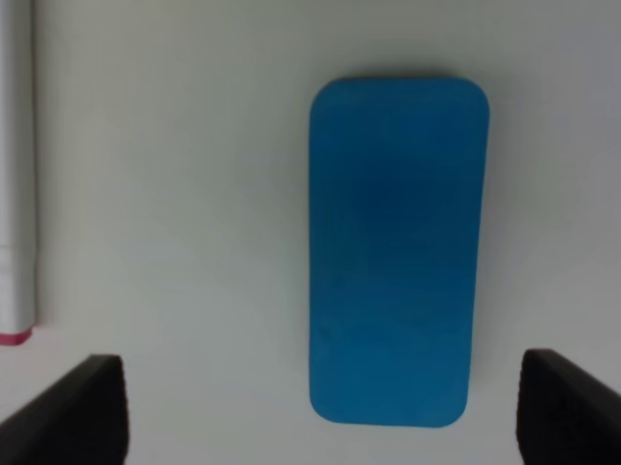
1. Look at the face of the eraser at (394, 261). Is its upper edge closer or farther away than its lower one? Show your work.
Normal (right, down, forward): x=-0.05, y=0.26, z=-0.96
Result: Closer.
